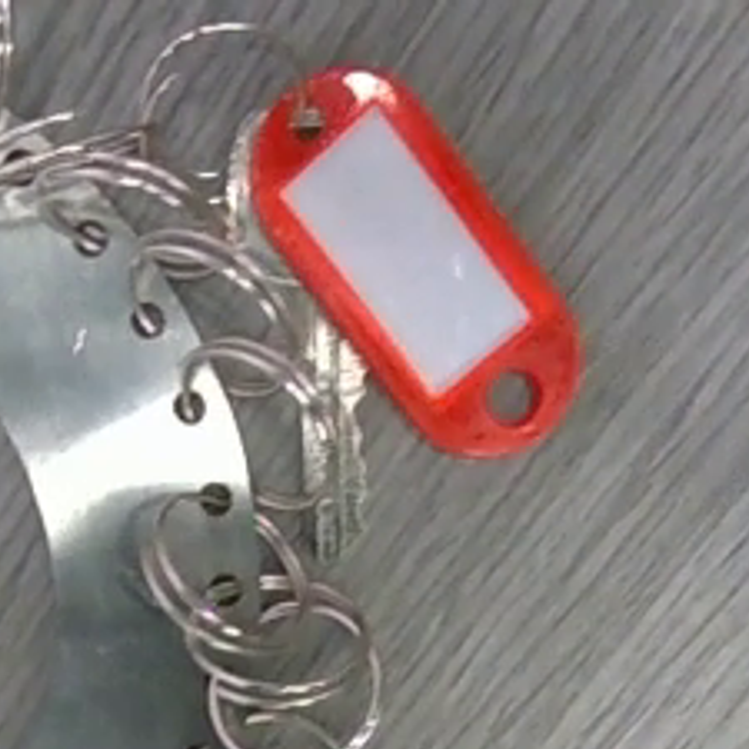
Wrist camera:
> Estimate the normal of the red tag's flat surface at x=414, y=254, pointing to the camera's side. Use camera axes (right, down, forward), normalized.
(-0.02, 0.02, -1.00)
